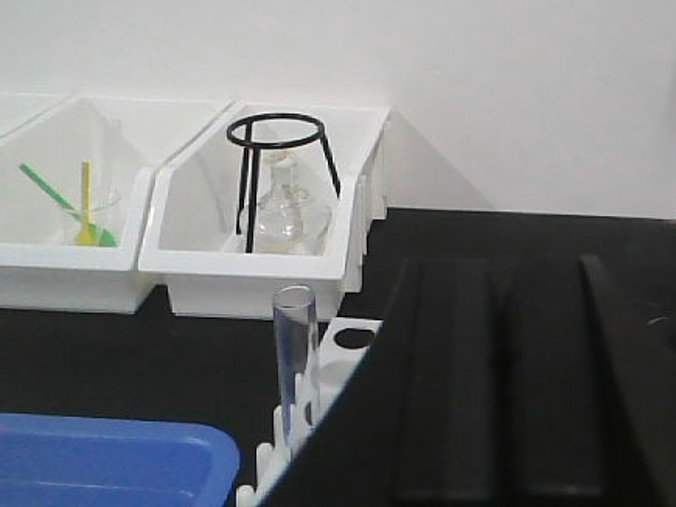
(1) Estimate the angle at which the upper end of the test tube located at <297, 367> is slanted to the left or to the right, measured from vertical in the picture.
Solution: 2° left
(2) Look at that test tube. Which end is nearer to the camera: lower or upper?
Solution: upper
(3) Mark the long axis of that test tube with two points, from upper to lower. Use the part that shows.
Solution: <294, 286> and <300, 455>
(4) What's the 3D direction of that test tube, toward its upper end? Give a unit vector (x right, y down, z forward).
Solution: x=-0.02, y=-0.75, z=-0.66
